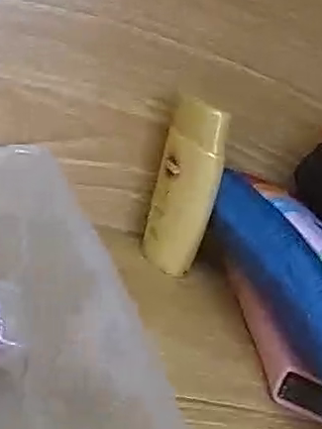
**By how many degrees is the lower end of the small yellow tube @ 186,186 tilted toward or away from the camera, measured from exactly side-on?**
away by 14°

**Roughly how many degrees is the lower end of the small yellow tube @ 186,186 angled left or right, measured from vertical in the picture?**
left by 13°

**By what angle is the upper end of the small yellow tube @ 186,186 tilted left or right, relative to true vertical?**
left by 2°

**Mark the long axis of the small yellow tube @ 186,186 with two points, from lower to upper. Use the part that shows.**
163,273 and 203,99

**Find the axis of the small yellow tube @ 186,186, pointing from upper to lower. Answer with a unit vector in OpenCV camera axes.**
x=-0.28, y=0.91, z=0.30

